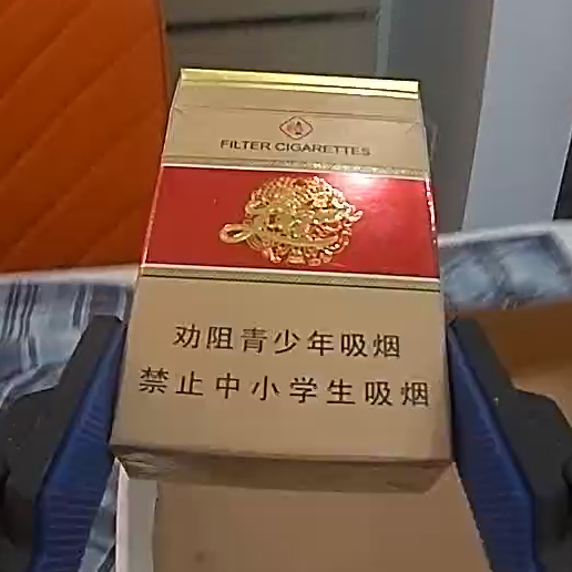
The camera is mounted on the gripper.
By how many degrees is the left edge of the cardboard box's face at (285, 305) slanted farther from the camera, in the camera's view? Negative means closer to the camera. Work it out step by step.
Normal (right, down, forward): (0.03, -0.50, -0.87)
Result: -2
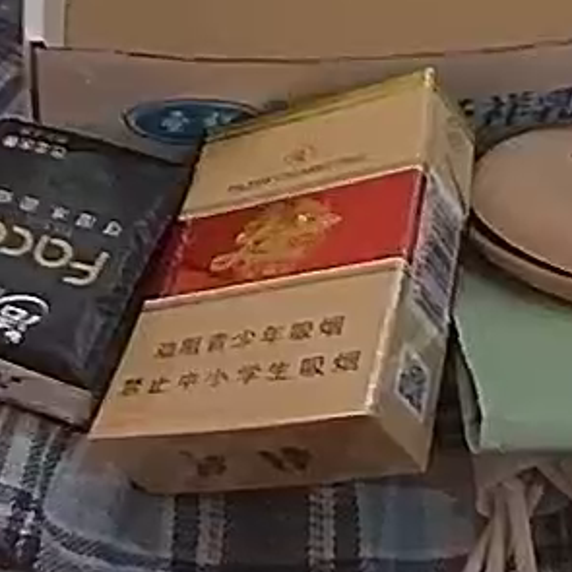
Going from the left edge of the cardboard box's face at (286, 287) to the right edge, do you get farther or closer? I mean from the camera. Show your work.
Normal (right, down, forward): (-0.44, -0.61, -0.66)
Result: Closer
